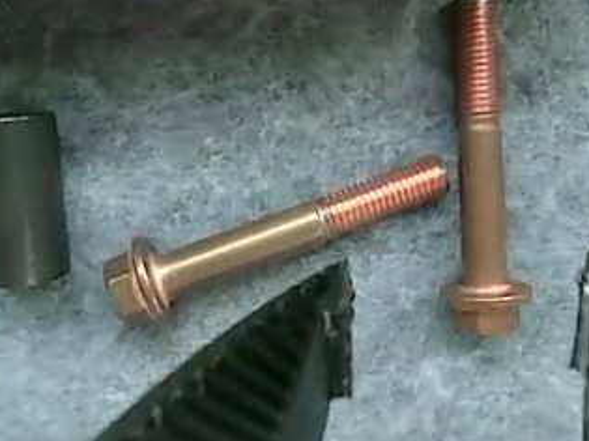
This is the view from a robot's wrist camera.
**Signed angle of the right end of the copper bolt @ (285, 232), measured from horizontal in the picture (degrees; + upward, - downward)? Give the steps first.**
Ends: right (448, 172); left (110, 296)
Result: 20

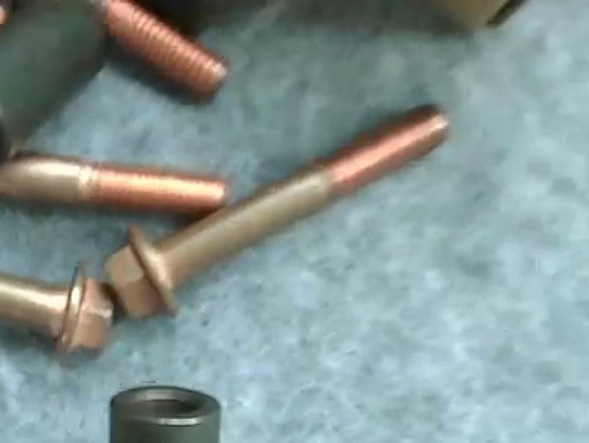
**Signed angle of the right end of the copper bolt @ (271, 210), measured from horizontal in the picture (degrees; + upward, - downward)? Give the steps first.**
Ends: right (446, 117); left (115, 293)
Result: 28

